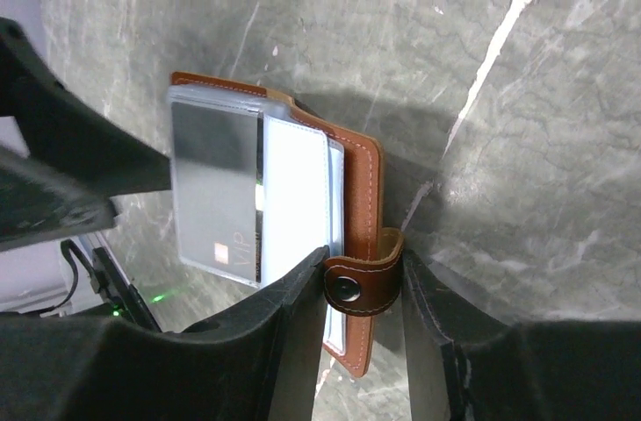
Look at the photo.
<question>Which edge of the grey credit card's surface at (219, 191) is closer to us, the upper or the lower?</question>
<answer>Upper</answer>
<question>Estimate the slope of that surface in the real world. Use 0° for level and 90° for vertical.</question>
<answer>13 degrees</answer>
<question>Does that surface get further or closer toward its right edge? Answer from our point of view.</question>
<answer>Closer</answer>
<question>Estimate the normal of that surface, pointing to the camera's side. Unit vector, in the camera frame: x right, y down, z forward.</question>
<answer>[-0.58, 0.29, -0.76]</answer>
